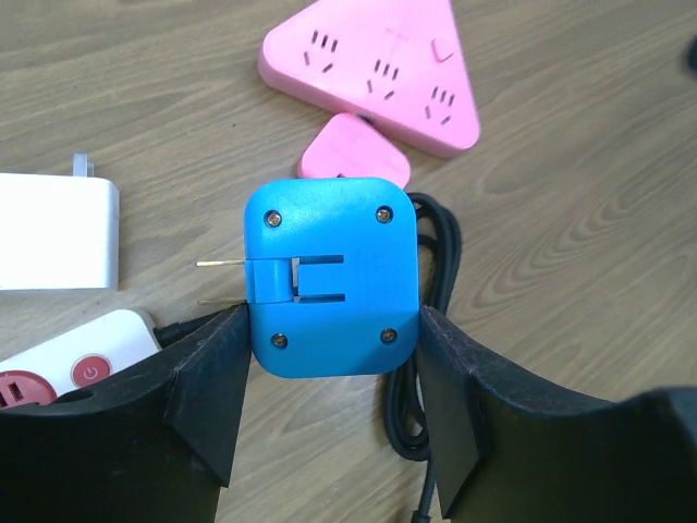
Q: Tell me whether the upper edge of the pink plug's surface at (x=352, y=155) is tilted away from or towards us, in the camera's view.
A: Away
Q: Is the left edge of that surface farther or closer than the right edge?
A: Closer
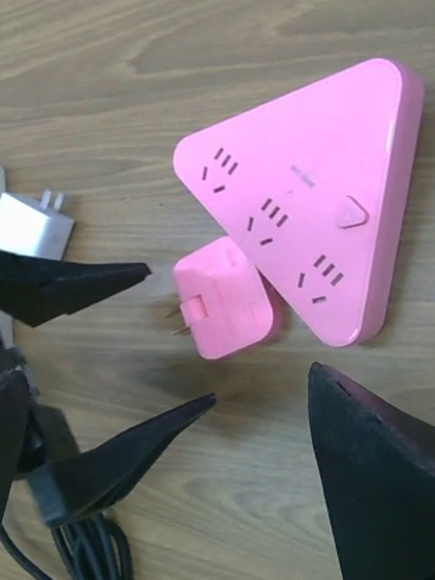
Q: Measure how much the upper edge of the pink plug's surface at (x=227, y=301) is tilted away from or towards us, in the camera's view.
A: Towards by 1°
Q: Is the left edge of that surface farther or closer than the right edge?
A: Farther
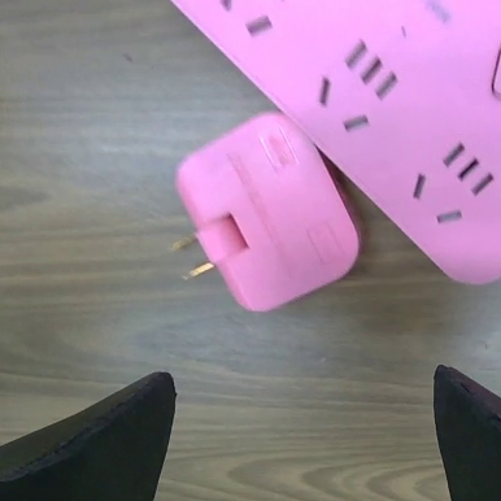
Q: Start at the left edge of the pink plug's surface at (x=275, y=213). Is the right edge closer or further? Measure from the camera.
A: Closer
